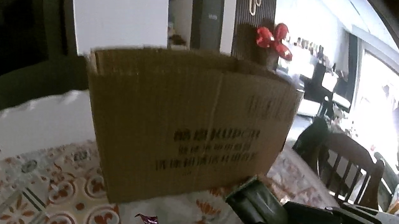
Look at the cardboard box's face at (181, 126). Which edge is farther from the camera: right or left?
The right edge

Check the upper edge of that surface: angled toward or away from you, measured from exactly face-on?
Toward me

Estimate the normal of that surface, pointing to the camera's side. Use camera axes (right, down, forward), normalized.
[0.40, 0.46, -0.79]

